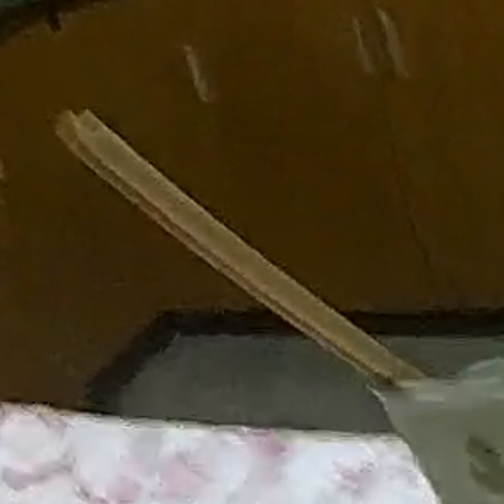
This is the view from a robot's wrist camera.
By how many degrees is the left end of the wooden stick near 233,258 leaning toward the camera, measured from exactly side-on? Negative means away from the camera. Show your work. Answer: Ends: left 62,114; right 417,390
Axis, right to left (right, down, forward): (-0.75, -0.54, -0.37)
Result: 22
